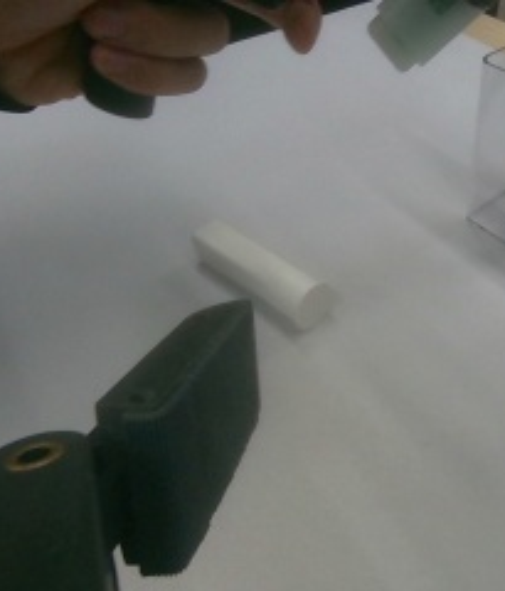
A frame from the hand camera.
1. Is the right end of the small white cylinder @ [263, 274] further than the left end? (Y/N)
N
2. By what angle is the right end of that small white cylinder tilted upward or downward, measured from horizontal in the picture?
Down by 32 degrees
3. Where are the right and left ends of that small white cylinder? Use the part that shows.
[327, 314] and [196, 232]
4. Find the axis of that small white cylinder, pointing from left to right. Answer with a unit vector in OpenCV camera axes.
(0.62, 0.43, -0.65)
